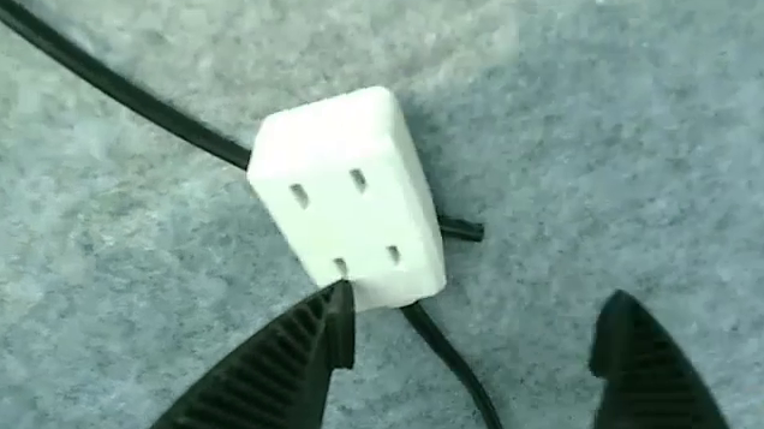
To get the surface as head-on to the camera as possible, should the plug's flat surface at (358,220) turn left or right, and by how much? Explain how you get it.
Normal (right, down, forward): x=-0.06, y=0.61, z=-0.79
Result: Turn it 7 degrees right
